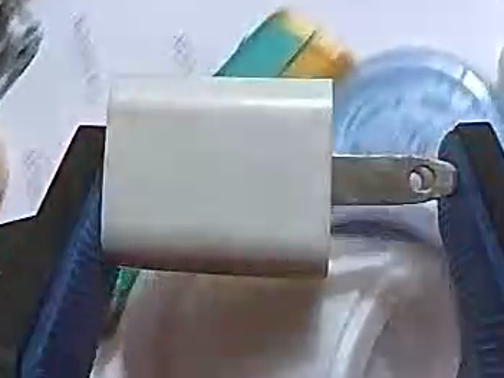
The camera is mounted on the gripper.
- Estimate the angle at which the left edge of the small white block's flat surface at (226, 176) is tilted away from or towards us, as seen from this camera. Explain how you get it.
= Normal (right, down, forward): x=-0.06, y=-0.05, z=-1.00
Result: Away from us by 5 deg
